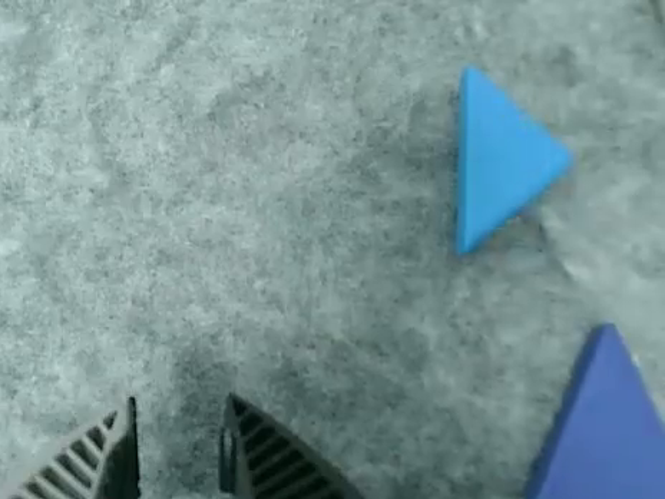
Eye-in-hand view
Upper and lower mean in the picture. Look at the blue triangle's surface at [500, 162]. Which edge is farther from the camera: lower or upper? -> upper
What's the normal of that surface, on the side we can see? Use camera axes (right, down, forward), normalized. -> [0.06, -0.36, -0.93]
